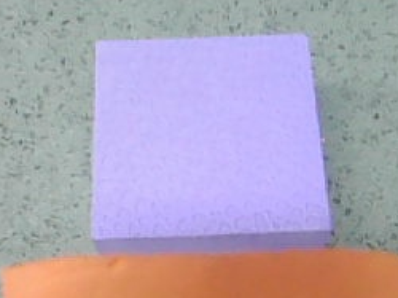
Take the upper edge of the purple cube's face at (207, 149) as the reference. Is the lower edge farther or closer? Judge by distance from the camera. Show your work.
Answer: Normal (right, down, forward): [-0.04, -0.49, -0.87]
Result: closer
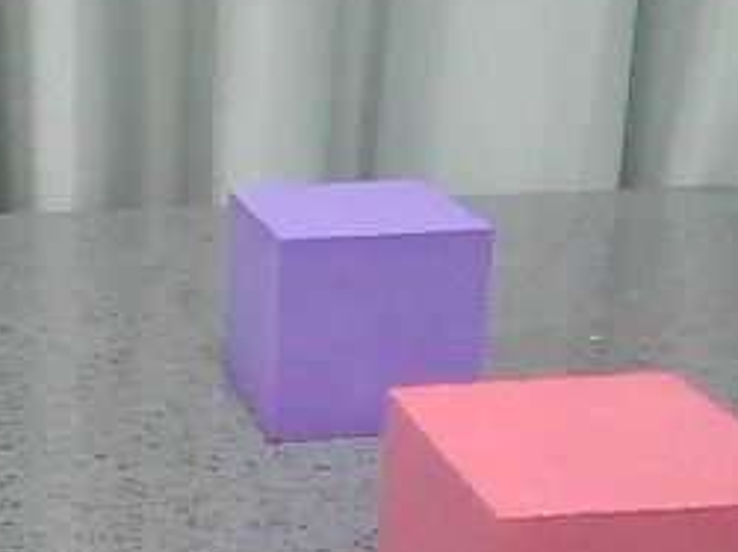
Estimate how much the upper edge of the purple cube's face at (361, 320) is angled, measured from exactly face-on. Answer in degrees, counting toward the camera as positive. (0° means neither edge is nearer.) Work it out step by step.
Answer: Normal (right, down, forward): [0.29, 0.30, -0.91]
Result: 20
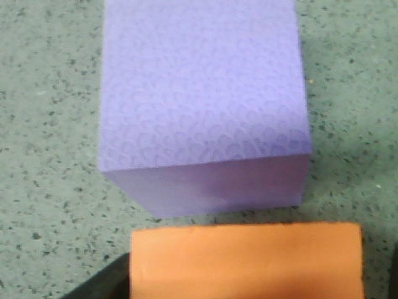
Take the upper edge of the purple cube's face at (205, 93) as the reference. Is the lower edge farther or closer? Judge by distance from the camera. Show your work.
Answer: Normal (right, down, forward): [-0.19, -0.39, -0.90]
Result: closer
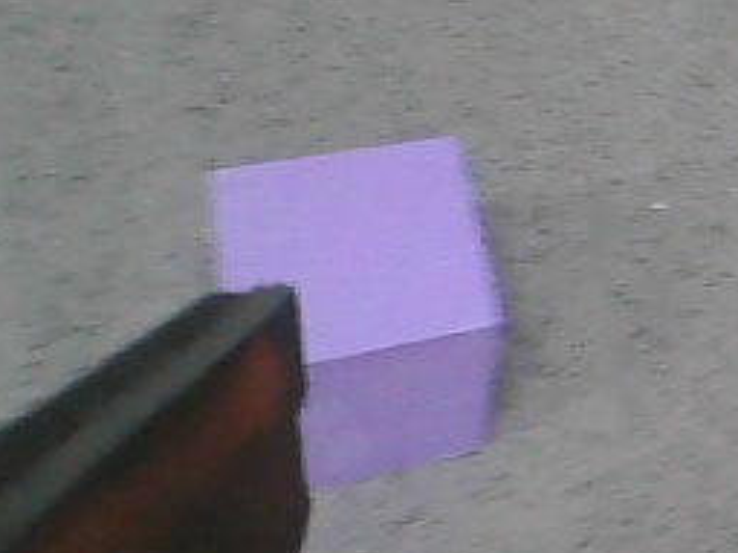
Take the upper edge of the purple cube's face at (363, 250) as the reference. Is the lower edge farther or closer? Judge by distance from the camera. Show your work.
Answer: Normal (right, down, forward): [-0.04, -0.59, -0.81]
Result: closer
